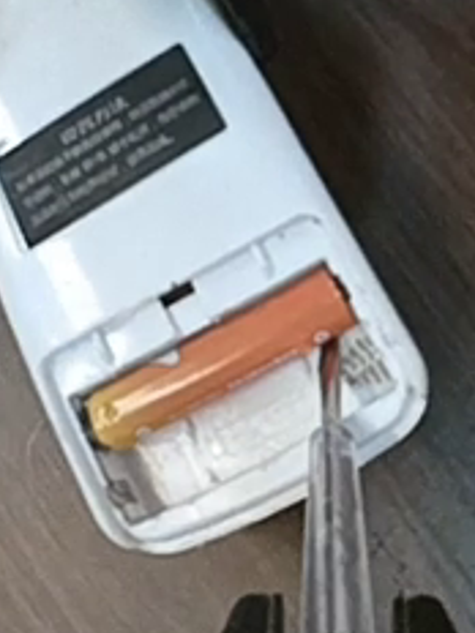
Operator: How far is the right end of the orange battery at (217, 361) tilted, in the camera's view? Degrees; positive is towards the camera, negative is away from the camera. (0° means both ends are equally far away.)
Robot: 11
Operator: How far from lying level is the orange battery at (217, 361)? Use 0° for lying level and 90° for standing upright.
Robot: 5 degrees
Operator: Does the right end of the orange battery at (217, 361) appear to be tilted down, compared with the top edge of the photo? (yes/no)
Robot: no
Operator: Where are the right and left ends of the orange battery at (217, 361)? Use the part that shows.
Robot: (342, 288) and (90, 432)
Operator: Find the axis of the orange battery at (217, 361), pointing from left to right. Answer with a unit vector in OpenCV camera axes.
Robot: (0.85, -0.50, -0.15)
